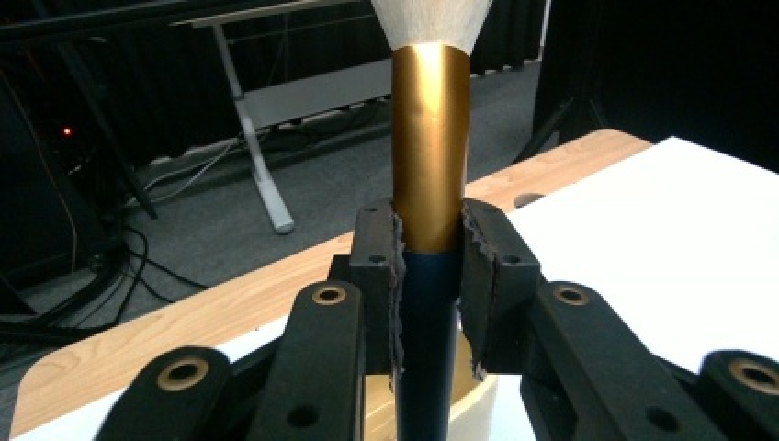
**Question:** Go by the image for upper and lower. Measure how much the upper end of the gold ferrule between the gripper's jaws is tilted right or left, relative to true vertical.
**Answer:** right by 4°

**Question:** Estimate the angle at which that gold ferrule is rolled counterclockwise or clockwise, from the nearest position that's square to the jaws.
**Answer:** counterclockwise by 1°

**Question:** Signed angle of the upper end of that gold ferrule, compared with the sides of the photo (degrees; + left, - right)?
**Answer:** 0

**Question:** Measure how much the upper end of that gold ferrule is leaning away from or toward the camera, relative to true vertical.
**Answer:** away from the camera by 26°

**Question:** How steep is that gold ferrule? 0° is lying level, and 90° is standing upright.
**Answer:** 64°

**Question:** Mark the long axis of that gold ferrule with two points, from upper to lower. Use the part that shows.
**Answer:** column 431, row 44 and column 430, row 250

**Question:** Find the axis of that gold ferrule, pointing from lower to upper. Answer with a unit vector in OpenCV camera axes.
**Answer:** [-0.02, -0.98, -0.19]

